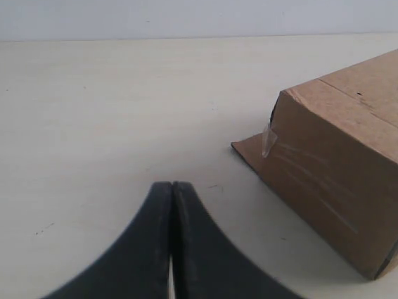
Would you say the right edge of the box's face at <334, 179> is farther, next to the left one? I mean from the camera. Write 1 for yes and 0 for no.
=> 0
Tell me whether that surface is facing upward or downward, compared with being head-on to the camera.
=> downward
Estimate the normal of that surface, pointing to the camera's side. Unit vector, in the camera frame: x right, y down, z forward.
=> (-0.83, 0.29, -0.48)
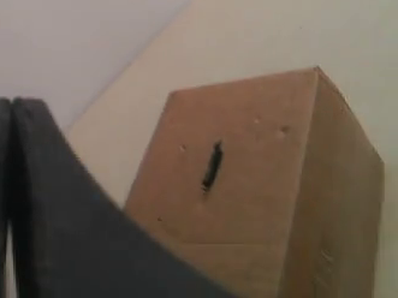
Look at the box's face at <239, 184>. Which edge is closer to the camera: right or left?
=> the right edge
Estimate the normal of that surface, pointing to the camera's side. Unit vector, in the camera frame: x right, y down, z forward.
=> (-0.49, -0.65, -0.58)
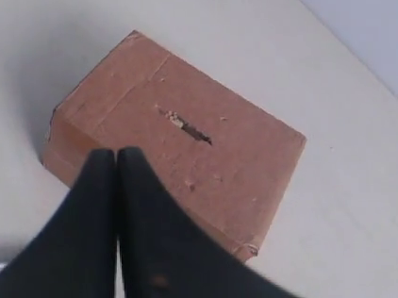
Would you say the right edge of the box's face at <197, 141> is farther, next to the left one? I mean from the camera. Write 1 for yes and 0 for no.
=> 1
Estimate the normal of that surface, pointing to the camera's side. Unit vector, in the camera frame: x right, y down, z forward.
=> (0.34, -0.48, -0.81)
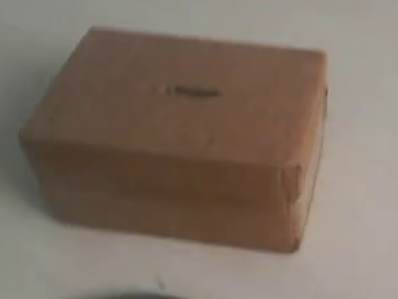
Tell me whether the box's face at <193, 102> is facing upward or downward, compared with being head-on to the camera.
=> upward
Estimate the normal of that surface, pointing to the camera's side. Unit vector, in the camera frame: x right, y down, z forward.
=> (-0.14, -0.70, -0.70)
